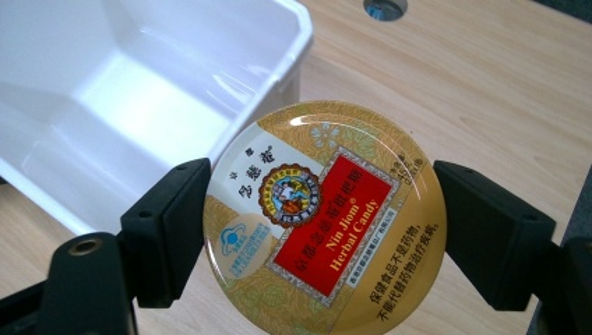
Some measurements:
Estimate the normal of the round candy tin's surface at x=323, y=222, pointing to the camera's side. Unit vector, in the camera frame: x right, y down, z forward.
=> x=-0.02, y=-0.08, z=-1.00
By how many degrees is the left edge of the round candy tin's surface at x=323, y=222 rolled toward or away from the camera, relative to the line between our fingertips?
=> away by 2°
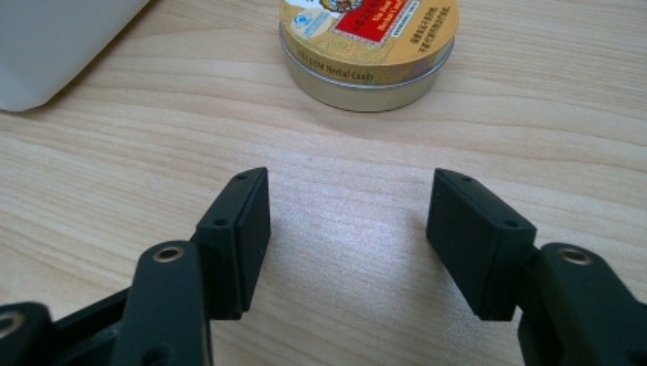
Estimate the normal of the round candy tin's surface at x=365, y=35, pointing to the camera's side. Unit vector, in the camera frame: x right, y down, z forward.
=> x=0.00, y=-0.47, z=-0.88
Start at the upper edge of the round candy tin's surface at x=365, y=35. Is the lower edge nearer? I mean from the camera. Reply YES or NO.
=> YES
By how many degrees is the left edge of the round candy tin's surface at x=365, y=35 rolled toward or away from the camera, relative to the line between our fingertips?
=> away by 1°
